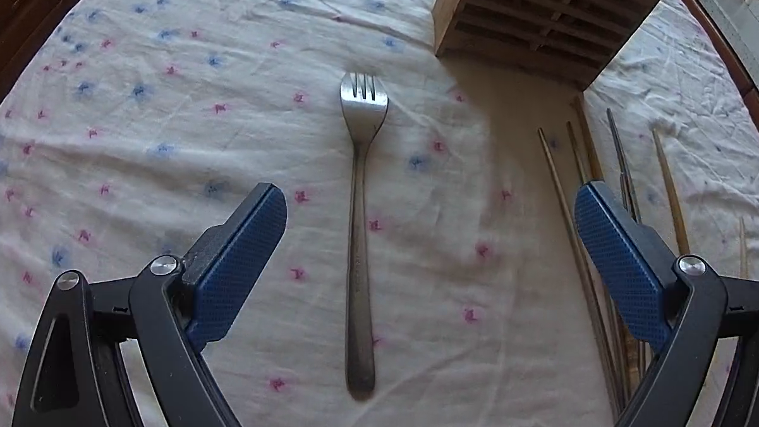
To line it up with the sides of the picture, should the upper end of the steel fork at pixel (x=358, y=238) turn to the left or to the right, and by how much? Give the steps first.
Ends: upper (x=364, y=73); lower (x=360, y=400)
Result: turn it left by 1°

